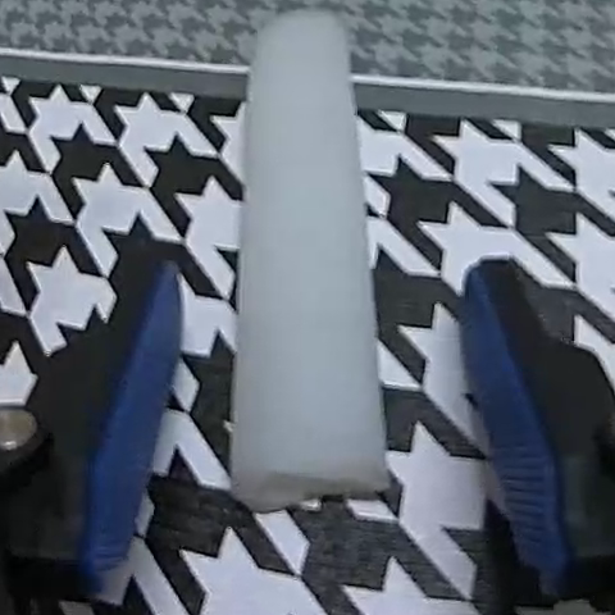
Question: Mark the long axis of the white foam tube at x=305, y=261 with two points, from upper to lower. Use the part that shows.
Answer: x=302, y=10 and x=309, y=509

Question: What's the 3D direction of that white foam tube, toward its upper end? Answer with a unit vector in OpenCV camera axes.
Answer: (-0.01, -0.84, 0.54)

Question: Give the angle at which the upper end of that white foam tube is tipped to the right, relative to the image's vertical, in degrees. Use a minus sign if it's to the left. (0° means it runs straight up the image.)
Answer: -1

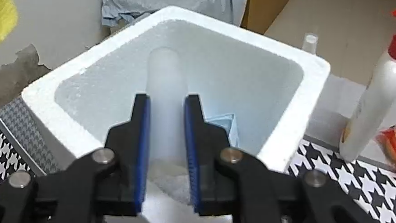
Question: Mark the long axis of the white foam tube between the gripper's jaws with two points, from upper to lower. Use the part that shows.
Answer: x=164, y=47 and x=169, y=168

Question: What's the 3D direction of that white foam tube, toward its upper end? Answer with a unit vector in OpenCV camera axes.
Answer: (-0.12, -0.74, 0.67)

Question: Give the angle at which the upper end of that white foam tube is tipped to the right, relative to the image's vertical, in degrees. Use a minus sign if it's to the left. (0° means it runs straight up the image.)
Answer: -2

